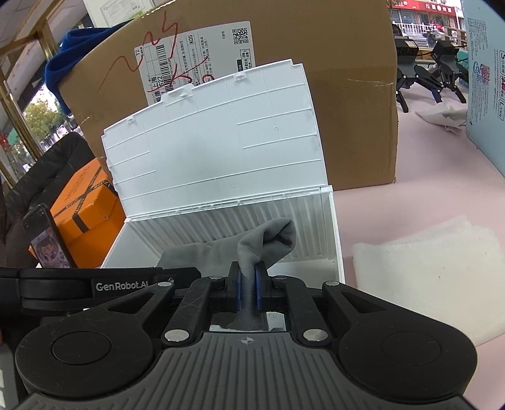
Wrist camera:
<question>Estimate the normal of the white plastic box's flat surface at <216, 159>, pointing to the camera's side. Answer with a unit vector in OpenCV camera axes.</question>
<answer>(-0.23, 0.35, -0.91)</answer>
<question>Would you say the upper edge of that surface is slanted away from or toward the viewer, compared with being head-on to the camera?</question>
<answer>toward</answer>
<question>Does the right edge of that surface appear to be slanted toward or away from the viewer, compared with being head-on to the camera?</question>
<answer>toward</answer>
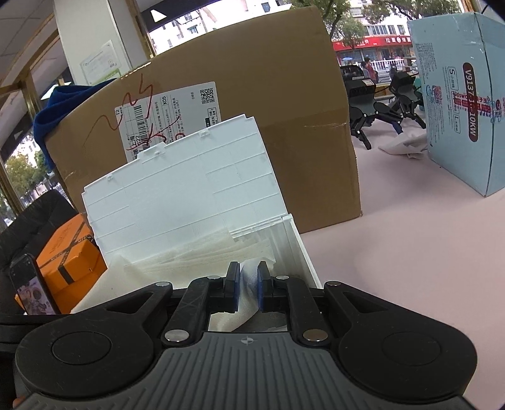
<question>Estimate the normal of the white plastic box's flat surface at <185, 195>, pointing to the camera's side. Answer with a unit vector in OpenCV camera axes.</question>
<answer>(-0.08, 0.10, -0.99)</answer>
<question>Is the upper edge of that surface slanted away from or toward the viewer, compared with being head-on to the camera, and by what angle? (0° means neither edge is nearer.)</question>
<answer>4 deg toward</answer>
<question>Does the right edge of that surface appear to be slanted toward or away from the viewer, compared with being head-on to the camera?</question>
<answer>toward</answer>
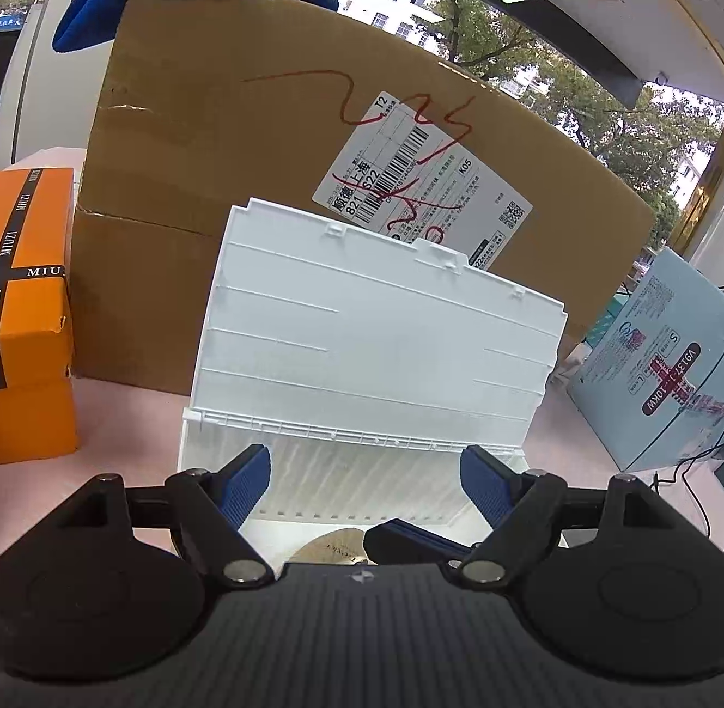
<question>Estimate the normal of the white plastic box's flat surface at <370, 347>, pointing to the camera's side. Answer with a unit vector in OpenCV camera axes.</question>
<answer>(0.34, 0.27, -0.90)</answer>
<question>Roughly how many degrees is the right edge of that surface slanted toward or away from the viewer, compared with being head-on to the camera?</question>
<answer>22 deg away</answer>
